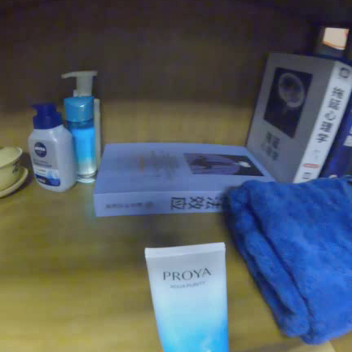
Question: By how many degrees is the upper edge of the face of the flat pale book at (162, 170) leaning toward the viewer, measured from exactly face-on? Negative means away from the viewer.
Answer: -61

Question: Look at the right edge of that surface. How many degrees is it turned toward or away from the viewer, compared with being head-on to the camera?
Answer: away by 8 degrees

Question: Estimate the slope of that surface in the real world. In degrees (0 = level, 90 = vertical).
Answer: 1 degree

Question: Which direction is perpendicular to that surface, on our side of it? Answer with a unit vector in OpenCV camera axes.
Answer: (0.10, -0.86, -0.50)

